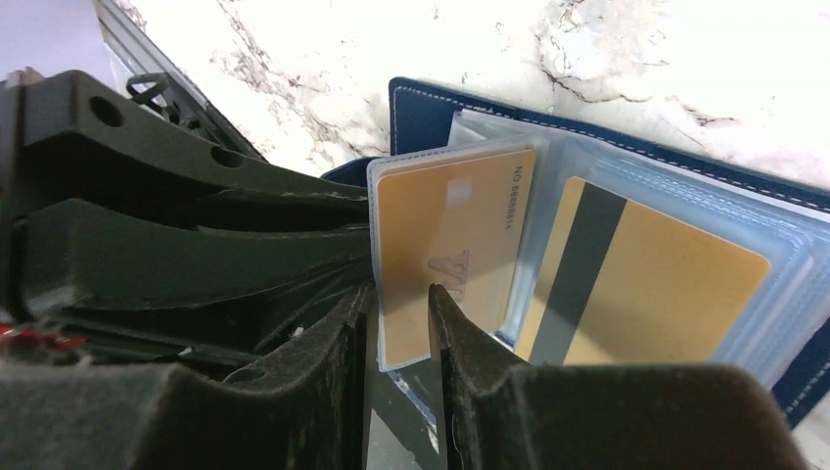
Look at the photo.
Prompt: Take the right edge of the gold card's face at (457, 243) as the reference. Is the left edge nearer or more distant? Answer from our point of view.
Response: Nearer

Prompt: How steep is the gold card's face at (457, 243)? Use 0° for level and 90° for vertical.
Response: 70°

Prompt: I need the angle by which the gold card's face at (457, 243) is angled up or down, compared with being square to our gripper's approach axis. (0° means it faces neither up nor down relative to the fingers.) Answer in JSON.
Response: {"direction": "up", "degrees": 15}

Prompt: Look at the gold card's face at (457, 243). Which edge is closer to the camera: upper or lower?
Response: Upper

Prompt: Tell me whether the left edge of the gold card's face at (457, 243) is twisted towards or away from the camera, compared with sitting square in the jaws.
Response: Towards

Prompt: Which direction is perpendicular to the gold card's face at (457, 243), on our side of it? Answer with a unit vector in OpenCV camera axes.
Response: (0.41, 0.51, -0.76)

